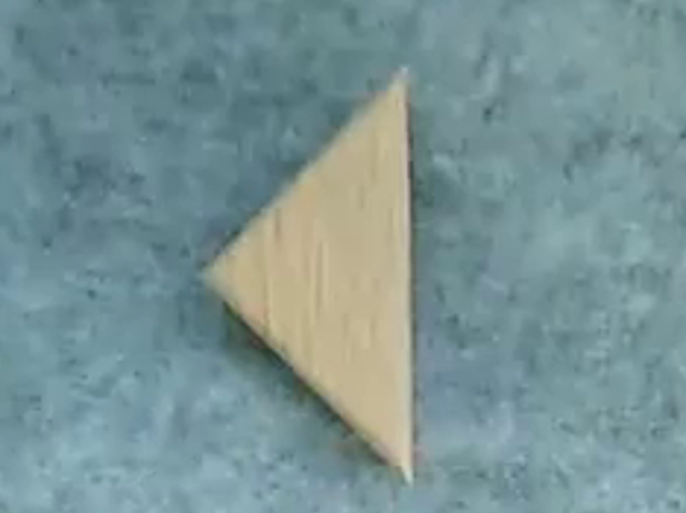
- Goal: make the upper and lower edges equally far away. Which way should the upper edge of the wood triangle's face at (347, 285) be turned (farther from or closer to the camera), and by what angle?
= Turn it closer to the camera by 2 degrees
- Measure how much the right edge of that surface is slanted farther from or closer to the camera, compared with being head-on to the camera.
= Closer by 2 degrees
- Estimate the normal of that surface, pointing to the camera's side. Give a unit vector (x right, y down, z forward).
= [-0.04, -0.05, -1.00]
